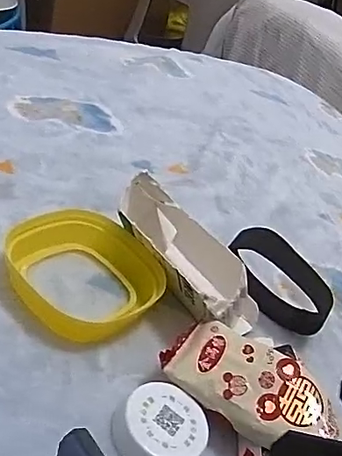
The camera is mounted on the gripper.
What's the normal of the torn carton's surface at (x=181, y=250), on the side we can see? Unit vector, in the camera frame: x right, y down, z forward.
[-0.13, -0.52, -0.84]
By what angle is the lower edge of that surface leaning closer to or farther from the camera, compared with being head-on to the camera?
29 deg closer to the camera.
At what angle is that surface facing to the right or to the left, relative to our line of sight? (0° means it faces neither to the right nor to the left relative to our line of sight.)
7 deg to the left.
